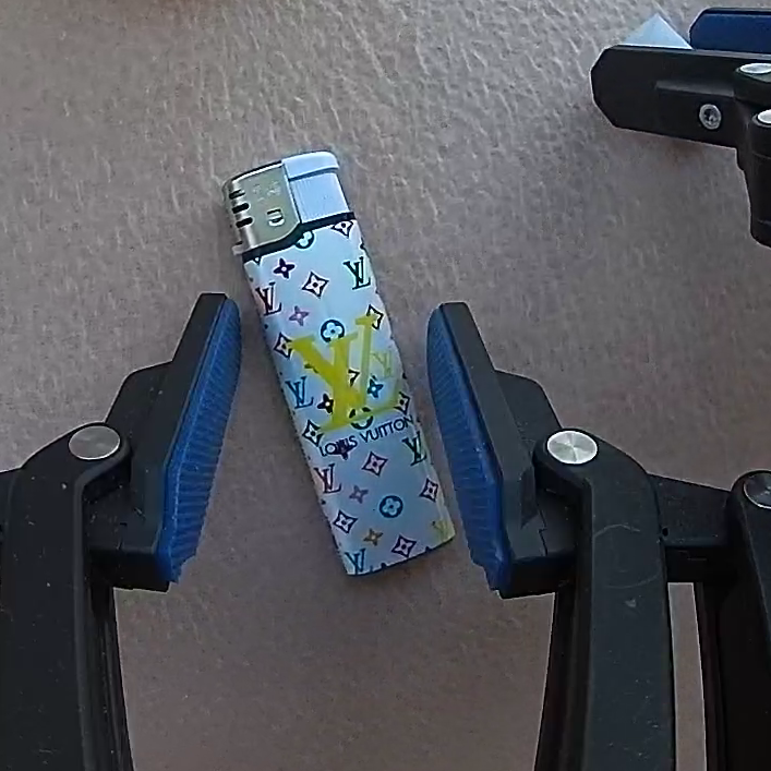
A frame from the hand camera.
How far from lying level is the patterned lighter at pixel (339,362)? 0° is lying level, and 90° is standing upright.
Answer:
1 degree
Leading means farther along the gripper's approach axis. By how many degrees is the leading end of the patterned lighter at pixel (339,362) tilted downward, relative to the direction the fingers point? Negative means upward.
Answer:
-59
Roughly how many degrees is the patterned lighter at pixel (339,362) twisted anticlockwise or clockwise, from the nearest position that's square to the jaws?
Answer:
anticlockwise by 19 degrees
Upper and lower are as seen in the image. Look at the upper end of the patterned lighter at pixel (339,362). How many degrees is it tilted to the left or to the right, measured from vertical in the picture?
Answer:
left by 17 degrees
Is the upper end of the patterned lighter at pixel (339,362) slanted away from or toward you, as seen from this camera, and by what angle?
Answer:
toward by 4 degrees
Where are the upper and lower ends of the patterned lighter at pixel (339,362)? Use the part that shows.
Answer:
(280,159) and (401,563)
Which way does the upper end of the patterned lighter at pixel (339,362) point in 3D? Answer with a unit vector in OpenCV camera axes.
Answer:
[-0.29, -0.95, -0.12]
